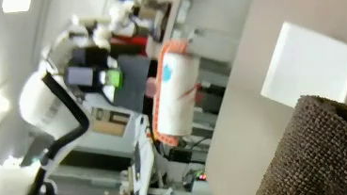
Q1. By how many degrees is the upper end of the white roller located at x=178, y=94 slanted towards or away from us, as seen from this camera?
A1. 10 deg towards

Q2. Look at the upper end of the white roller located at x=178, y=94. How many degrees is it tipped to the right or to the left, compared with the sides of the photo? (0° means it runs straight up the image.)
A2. 5 deg right

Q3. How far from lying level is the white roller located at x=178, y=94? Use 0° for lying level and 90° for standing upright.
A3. 9 deg

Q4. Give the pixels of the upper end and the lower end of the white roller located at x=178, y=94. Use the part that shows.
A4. x=182, y=54 and x=174, y=134

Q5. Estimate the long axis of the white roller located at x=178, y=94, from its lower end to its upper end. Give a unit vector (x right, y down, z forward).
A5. [0.08, -0.98, -0.17]

